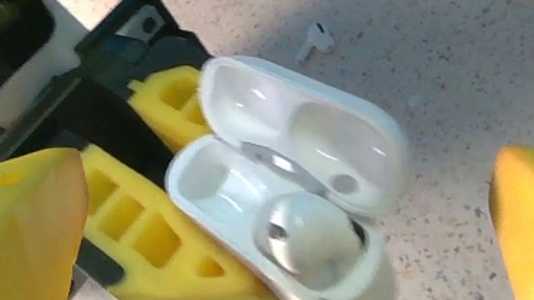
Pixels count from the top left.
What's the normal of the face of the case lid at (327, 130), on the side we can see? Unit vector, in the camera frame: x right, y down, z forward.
(-0.70, 0.33, -0.63)

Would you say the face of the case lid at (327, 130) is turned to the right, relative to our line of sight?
no

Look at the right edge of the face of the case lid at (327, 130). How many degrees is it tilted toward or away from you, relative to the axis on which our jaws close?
toward by 43 degrees

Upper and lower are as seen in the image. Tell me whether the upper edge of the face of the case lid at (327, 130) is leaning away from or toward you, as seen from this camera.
toward

